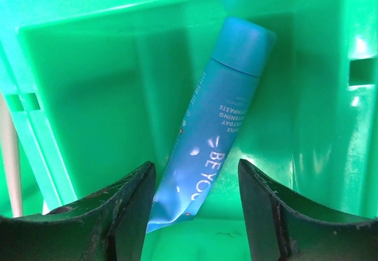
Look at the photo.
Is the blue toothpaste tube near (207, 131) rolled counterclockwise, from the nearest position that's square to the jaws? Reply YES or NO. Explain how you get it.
Ends: upper (251, 23); lower (163, 239)
Axis, lower to upper (right, down, forward): (0.31, -0.85, -0.43)
Fingers: (0.03, -0.76, 0.65)
Result: NO
